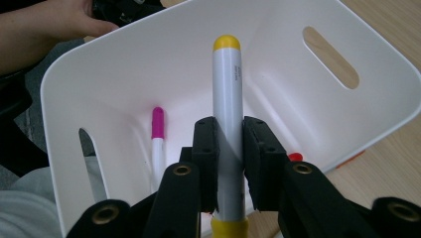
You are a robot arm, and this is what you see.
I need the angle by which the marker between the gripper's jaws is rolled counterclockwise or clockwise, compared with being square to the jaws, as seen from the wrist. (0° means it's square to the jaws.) counterclockwise by 1°
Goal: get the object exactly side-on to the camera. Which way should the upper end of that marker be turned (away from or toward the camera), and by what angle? turn it toward the camera by 9°
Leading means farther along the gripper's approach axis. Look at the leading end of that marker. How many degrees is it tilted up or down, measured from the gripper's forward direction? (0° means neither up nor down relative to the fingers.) up by 62°
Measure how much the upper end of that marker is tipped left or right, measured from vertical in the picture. left by 2°
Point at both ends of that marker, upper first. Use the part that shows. column 226, row 35 and column 232, row 225
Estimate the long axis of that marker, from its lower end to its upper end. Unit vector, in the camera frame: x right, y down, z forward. x=-0.02, y=-0.98, z=0.17
